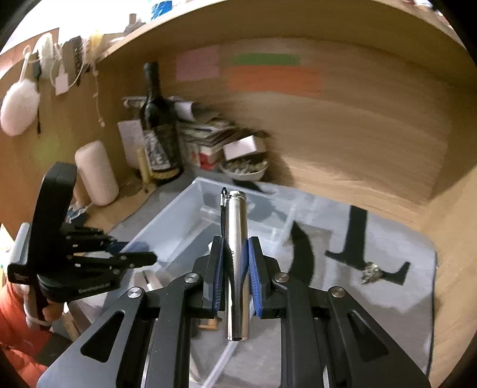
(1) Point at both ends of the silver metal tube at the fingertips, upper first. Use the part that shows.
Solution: (236, 190) and (236, 340)
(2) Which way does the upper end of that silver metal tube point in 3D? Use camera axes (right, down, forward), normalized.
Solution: x=-0.01, y=-0.84, z=0.54
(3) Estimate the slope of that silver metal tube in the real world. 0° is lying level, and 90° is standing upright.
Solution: 20°
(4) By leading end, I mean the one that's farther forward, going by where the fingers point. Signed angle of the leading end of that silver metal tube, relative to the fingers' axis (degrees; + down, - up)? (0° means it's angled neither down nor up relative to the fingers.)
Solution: -44
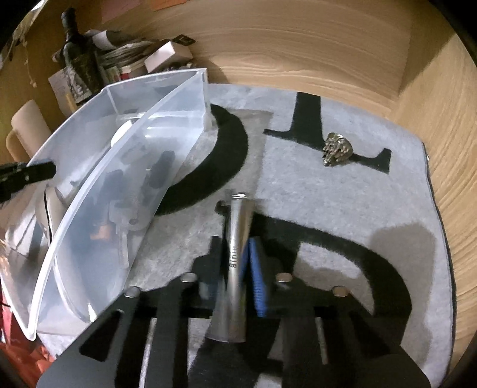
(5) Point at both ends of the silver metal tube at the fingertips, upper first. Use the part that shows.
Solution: (242, 193) and (227, 342)
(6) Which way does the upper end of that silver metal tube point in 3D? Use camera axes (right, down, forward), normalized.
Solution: x=0.08, y=-0.80, z=0.60
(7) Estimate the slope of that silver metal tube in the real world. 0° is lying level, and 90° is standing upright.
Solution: 0°
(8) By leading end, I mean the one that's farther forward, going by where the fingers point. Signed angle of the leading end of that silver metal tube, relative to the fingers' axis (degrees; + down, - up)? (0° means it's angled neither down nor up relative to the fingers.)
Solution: -40
